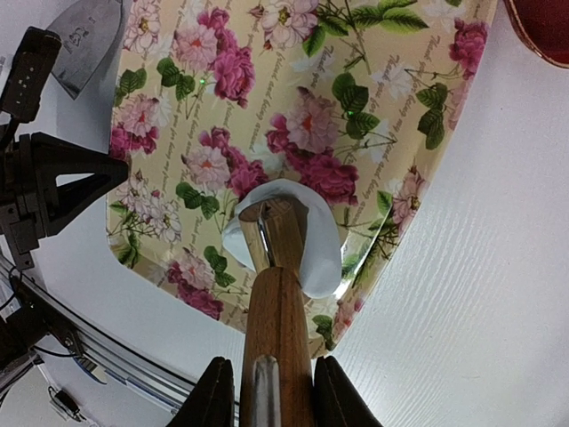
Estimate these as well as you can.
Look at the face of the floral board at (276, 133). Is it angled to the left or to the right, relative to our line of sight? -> Left
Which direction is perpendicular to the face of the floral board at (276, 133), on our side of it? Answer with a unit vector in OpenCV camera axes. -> x=-0.29, y=0.36, z=-0.89
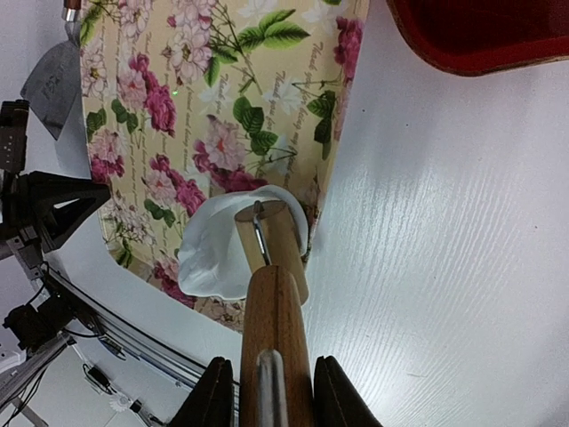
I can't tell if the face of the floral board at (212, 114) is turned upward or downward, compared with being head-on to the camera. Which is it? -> Down
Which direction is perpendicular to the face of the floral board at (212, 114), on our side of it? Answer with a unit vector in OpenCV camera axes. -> x=-0.37, y=0.46, z=-0.81
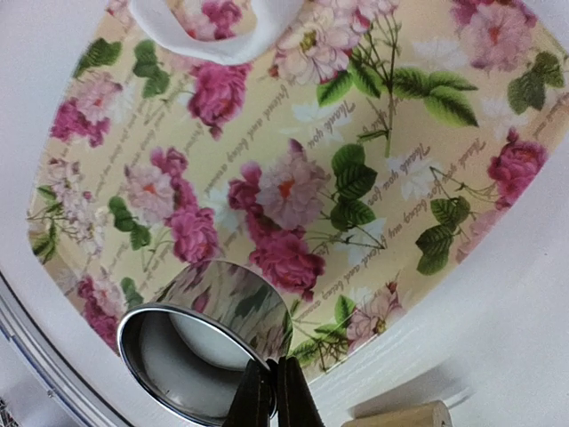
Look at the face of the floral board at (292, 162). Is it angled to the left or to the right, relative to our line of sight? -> Left
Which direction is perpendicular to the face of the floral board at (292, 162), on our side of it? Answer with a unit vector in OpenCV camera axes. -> x=-0.24, y=0.23, z=-0.94
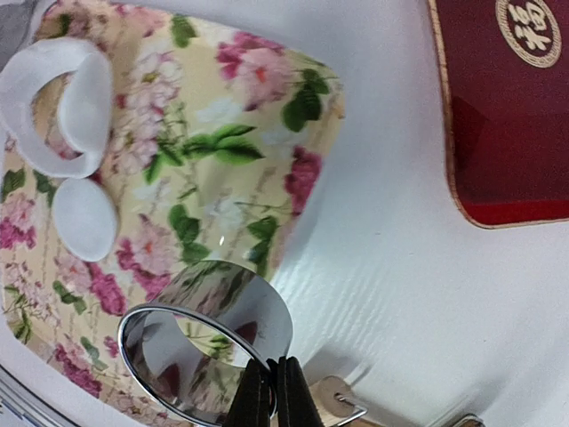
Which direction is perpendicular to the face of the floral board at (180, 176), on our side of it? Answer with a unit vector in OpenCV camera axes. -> x=-0.08, y=0.22, z=-0.97
